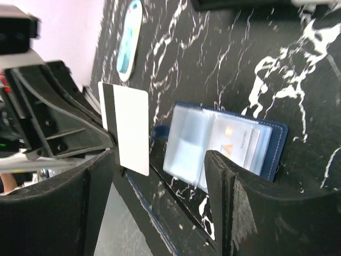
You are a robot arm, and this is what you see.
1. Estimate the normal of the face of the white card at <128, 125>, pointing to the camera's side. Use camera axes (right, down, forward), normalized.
[-0.49, 0.37, -0.79]
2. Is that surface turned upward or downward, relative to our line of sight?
Downward
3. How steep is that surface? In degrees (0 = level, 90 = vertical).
31 deg
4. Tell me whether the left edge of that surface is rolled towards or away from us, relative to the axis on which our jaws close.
Away from us
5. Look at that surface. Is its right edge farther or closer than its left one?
Closer
